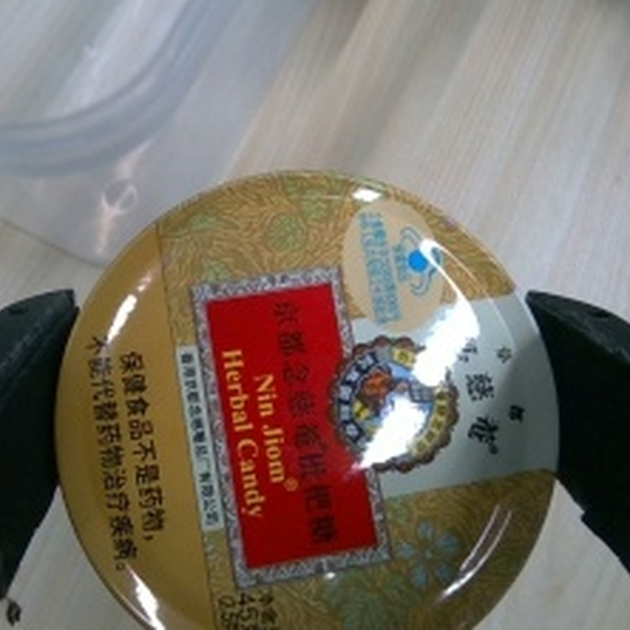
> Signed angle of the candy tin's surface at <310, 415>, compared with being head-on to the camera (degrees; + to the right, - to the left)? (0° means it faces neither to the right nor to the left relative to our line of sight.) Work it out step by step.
Normal (right, down, forward): [0.14, -0.09, -0.99]
Result: 7
